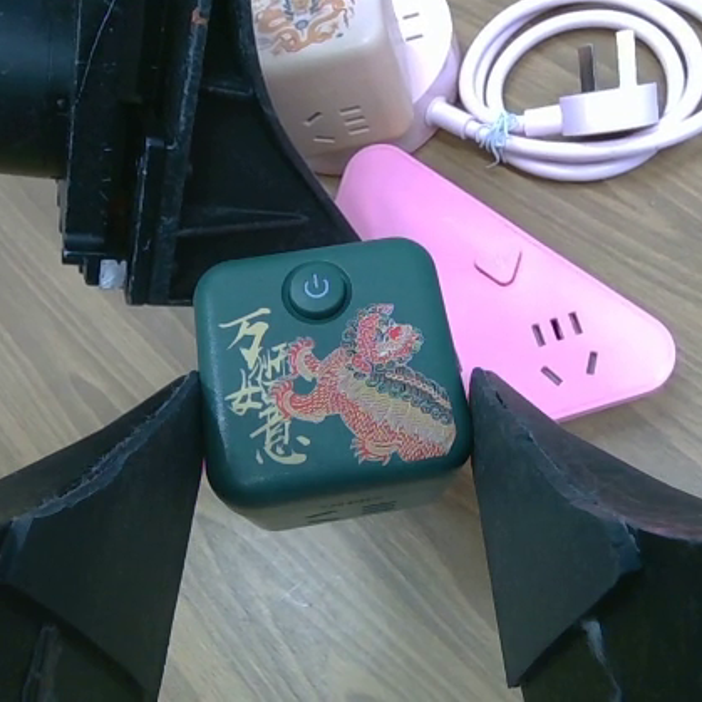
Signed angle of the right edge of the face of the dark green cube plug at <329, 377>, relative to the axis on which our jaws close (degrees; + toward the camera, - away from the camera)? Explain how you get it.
Normal (right, down, forward): x=0.02, y=-0.34, z=-0.94
Line between the fingertips: x=1.00, y=-0.01, z=-0.02
Result: -3
